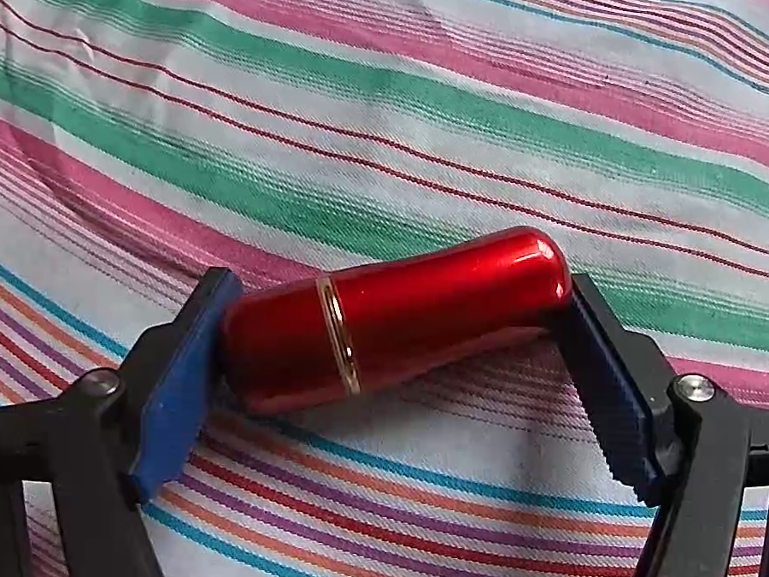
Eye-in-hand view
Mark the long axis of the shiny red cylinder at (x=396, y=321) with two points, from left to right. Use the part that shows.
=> (x=223, y=365) and (x=565, y=263)
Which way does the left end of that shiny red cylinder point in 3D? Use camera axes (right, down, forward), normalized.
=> x=-0.96, y=0.28, z=-0.08
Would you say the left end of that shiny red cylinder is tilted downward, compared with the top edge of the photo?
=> Yes.
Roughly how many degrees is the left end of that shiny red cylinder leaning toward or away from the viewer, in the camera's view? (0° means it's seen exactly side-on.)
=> Toward by 5 degrees.
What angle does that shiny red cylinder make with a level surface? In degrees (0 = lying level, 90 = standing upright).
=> 3 degrees.
